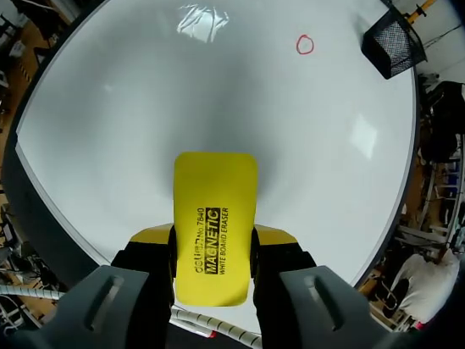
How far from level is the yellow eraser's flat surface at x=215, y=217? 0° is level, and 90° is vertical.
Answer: 9°.
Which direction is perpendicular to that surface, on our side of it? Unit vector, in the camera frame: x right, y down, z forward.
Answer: (0.14, -0.12, -0.98)
